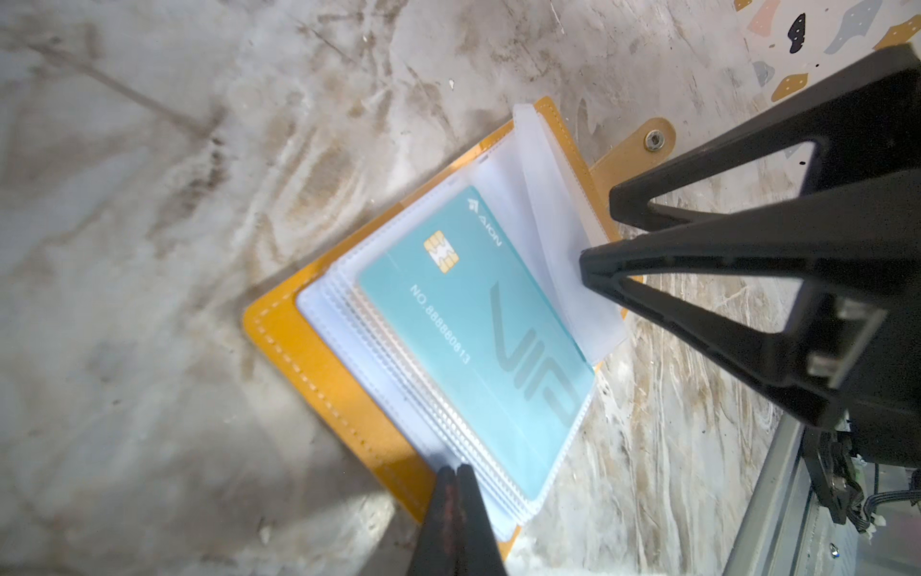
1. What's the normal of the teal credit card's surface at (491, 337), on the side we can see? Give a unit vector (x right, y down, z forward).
(0.55, -0.21, -0.81)
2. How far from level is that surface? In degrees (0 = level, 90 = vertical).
1 deg
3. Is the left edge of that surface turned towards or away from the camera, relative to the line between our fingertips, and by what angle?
towards by 32 deg
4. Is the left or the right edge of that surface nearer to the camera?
left
